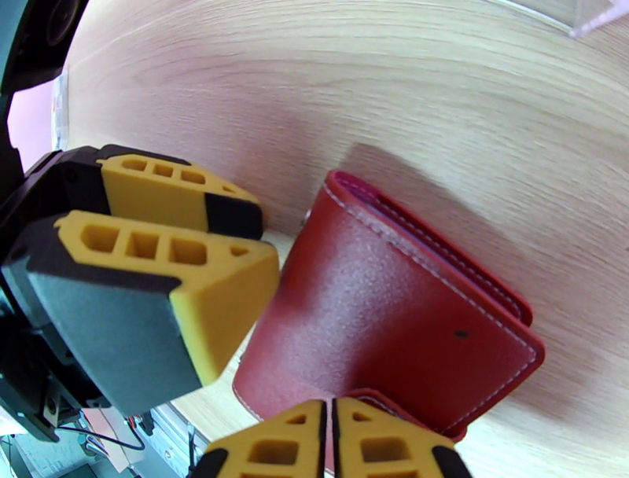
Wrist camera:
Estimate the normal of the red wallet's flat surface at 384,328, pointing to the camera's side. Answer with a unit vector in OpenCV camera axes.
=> [-0.49, 0.15, -0.86]
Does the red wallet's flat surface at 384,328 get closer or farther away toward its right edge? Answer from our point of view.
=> closer
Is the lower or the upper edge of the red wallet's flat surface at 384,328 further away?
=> the lower edge
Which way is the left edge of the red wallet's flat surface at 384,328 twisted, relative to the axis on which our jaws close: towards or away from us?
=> away from us
